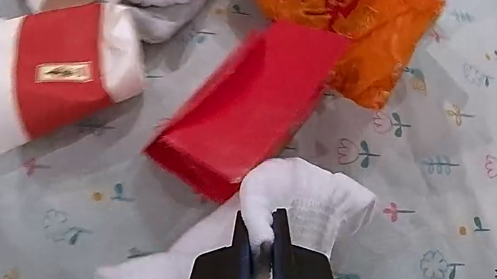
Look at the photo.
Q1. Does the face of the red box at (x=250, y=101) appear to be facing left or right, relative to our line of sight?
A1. Left

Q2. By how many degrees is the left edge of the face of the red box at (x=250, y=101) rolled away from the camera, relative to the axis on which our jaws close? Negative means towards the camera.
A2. 9

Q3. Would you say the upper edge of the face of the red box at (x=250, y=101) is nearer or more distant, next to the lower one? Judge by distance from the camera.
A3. More distant

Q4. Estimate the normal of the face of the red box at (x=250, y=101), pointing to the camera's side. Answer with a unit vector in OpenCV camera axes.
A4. [-0.17, -0.51, -0.84]

